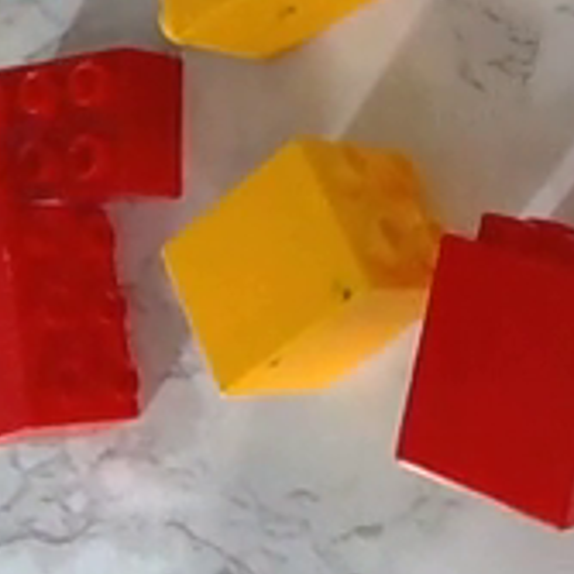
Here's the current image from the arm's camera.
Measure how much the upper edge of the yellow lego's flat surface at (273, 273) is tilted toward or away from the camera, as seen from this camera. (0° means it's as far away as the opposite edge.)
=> Away from the camera by 2°.
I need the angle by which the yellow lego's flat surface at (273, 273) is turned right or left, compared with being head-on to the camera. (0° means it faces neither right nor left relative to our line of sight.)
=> Left by 38°.
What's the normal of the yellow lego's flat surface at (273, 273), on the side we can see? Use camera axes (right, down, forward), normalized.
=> (-0.61, -0.01, -0.79)
